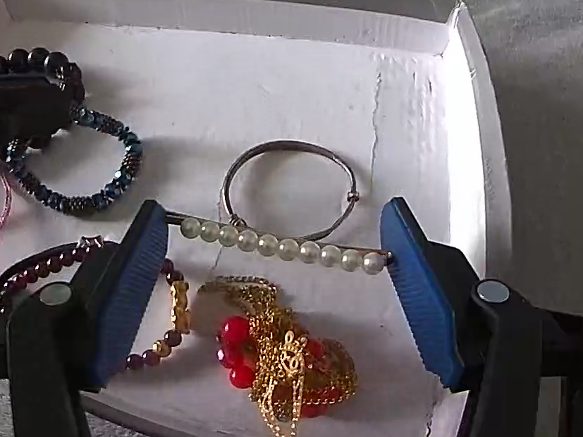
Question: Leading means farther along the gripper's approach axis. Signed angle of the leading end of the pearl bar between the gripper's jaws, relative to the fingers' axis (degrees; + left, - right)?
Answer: 75

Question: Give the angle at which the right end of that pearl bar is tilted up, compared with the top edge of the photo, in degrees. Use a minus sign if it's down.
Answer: -11

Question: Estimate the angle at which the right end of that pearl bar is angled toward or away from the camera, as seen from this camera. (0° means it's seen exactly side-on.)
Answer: 9 degrees toward the camera

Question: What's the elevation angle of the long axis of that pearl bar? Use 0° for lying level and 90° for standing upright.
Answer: 2 degrees

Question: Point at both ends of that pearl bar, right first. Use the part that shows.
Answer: (x=387, y=265) and (x=179, y=224)

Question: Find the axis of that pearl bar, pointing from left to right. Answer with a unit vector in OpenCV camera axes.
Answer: x=0.97, y=0.18, z=-0.14

